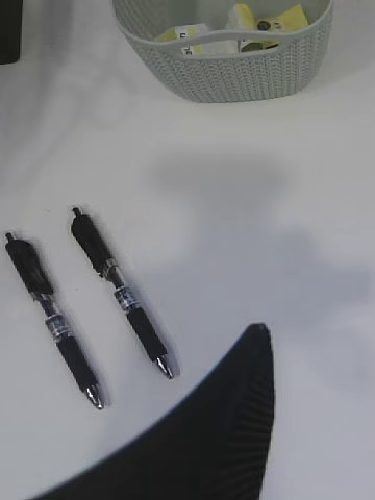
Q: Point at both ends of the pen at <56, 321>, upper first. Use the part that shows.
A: <11, 231> and <100, 409>
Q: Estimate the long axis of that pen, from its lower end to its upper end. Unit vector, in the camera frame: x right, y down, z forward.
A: (-0.47, -0.80, 0.39)
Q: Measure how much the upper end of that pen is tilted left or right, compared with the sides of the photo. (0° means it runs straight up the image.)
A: Left by 26 degrees
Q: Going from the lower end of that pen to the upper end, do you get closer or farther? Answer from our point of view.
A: Farther
